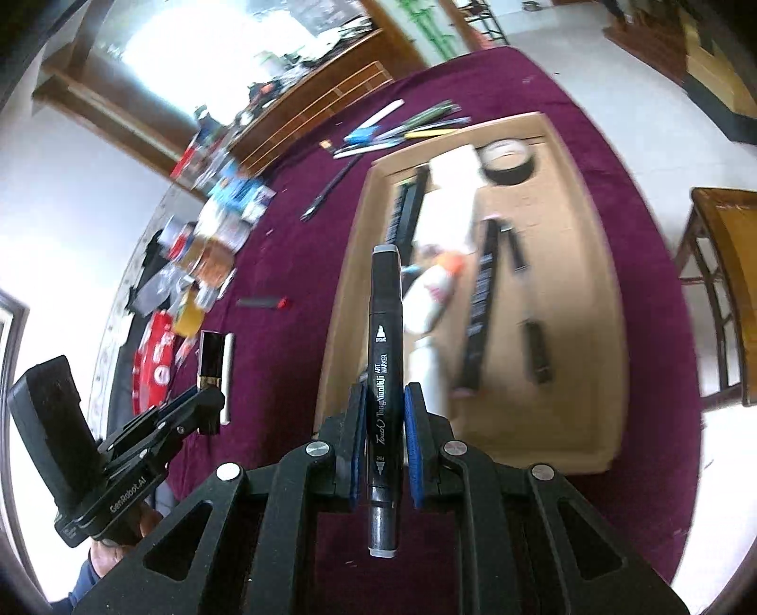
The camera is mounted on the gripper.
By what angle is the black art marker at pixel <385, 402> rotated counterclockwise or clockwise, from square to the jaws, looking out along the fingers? 0 degrees
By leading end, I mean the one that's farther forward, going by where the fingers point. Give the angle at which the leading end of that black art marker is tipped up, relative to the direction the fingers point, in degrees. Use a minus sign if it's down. 58
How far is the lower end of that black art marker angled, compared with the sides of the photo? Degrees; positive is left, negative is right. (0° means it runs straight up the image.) 0
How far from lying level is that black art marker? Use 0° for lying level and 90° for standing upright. 7 degrees
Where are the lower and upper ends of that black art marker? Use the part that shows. <384, 557> and <385, 244>
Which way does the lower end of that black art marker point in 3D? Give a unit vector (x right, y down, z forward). (-0.01, 0.94, -0.34)
